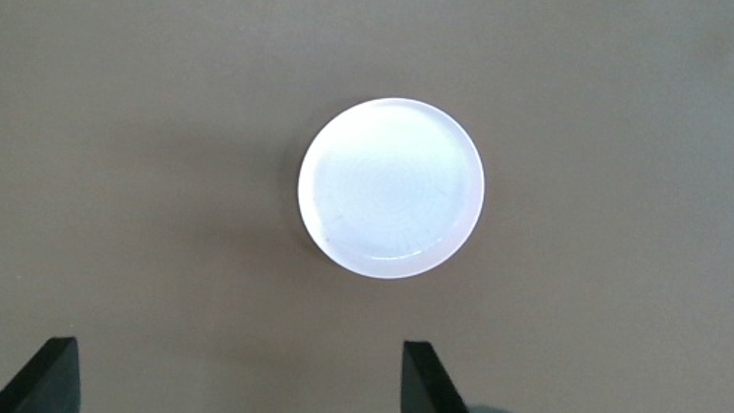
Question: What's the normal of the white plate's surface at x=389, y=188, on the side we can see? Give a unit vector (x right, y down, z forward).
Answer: (0.12, 0.27, -0.96)

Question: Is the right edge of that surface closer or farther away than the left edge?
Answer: farther away

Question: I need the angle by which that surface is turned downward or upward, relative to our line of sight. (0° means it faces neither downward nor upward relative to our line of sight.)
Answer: 14 deg downward

